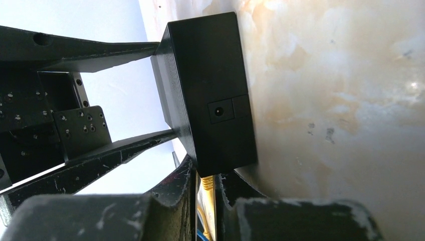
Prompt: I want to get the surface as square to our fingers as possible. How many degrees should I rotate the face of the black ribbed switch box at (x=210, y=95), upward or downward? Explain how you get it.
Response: Normal (right, down, forward): [0.15, 0.22, -0.96]
Fingers: [0.00, -0.76, 0.65]
Result: turn it 37 degrees downward

